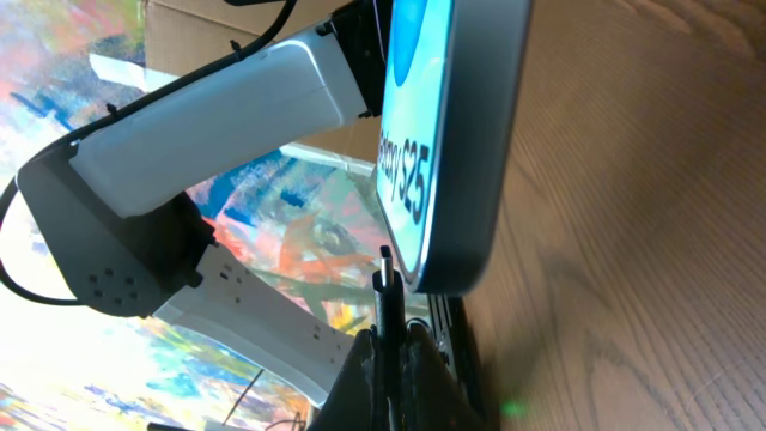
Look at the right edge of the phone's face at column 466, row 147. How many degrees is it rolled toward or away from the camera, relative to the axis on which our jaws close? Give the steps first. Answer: Normal (right, down, forward): (-0.03, 0.24, -0.97)
Line between the fingertips: (1.00, 0.01, 0.00)
Result: Toward by 2 deg.
